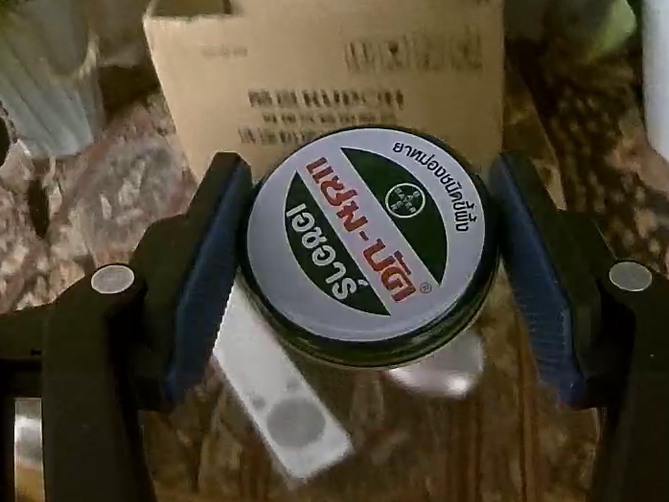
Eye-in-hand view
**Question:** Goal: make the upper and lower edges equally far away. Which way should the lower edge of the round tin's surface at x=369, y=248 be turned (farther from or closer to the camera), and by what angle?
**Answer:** Turn it farther from the camera by 20 degrees

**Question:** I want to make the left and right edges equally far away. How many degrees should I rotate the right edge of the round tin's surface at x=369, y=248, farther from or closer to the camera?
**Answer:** Turn it farther from the camera by 7 degrees

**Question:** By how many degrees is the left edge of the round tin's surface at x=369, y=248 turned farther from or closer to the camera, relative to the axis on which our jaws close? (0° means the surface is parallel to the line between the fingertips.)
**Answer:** Farther from the camera by 7 degrees

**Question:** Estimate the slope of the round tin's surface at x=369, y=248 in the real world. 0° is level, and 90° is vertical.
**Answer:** 20 degrees

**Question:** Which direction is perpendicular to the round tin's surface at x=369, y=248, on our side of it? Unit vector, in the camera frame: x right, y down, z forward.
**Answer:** x=-0.17, y=-0.33, z=-0.93

